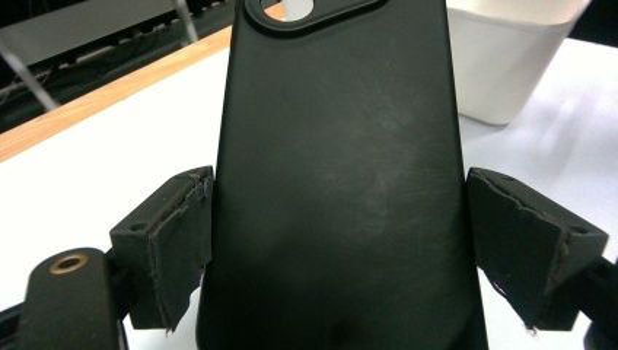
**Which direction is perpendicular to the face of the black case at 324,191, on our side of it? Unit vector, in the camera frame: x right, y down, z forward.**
x=0.02, y=-0.24, z=-0.97

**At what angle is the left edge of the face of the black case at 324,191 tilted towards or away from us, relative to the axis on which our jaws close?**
towards by 1 degree

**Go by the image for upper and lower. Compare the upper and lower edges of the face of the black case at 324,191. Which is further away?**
upper

